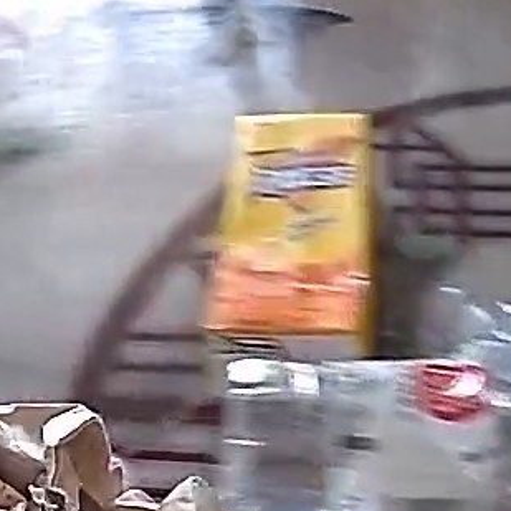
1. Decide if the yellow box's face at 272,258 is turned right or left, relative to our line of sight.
Left.
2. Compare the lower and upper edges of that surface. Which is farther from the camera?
Upper.
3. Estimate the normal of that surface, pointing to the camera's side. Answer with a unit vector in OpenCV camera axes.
x=-0.11, y=-0.73, z=-0.68
